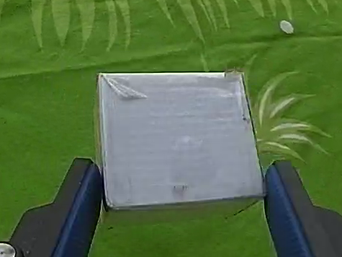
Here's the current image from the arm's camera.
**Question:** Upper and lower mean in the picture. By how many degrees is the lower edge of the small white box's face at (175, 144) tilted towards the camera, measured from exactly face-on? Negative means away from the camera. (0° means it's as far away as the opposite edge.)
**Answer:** 21

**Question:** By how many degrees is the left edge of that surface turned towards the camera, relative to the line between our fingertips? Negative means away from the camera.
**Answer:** 8

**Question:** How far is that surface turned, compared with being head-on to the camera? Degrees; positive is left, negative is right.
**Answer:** -9

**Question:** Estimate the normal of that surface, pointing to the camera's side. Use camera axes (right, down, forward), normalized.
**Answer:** [0.13, -0.38, -0.91]

